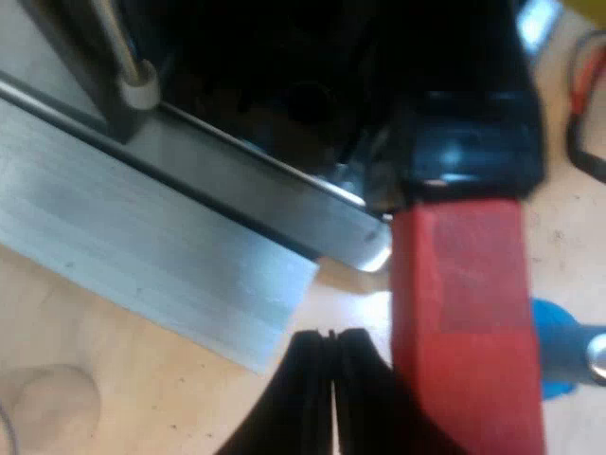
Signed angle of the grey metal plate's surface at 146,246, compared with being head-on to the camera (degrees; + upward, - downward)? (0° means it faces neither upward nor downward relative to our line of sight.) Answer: 7
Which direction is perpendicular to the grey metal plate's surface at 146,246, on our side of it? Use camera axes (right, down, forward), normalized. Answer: (0.09, -0.15, -0.98)
